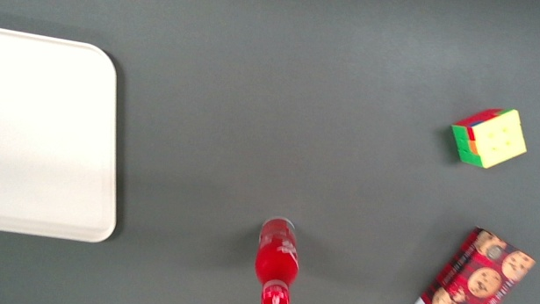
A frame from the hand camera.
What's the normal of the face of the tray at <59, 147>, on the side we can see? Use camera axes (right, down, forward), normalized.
(-0.02, 0.13, -0.99)
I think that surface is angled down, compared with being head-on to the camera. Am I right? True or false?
True.
